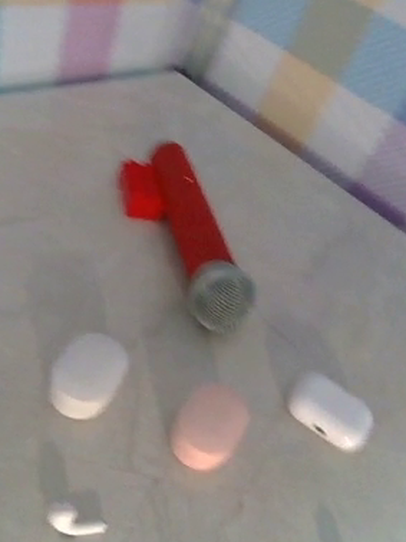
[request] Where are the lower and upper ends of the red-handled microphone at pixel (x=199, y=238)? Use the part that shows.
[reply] (x=234, y=329) and (x=163, y=144)
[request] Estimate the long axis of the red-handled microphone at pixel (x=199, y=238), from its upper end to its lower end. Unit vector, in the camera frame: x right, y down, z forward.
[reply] [0.24, 0.65, -0.72]
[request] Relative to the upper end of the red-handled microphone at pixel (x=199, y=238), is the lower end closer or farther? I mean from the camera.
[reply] Closer.
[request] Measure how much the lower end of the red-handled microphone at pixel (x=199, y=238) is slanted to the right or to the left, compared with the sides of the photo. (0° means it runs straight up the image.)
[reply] 21° to the right.
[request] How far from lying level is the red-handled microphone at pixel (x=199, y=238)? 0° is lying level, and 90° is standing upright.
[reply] 2°.
